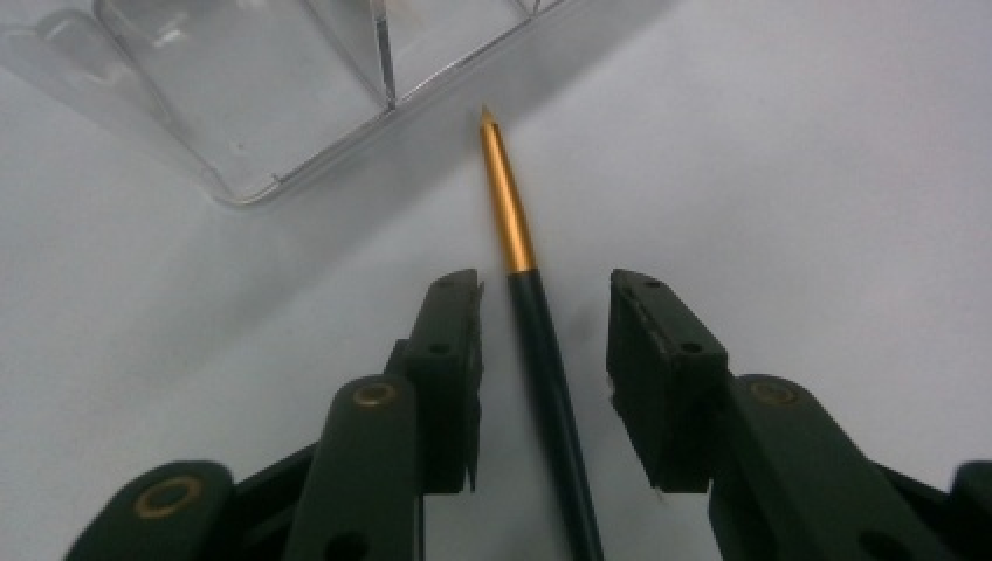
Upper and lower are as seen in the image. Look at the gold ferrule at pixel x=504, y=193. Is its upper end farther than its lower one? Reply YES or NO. YES
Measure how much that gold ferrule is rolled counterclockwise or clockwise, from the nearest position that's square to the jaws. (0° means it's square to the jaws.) counterclockwise by 15°
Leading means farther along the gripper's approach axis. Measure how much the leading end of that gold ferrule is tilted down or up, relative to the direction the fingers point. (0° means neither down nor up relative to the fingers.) up by 65°
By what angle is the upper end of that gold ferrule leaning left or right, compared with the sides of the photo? left by 14°
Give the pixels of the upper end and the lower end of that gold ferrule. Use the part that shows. x=483, y=111 and x=523, y=271
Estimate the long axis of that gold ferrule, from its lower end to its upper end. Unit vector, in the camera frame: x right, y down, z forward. (-0.23, -0.96, 0.12)
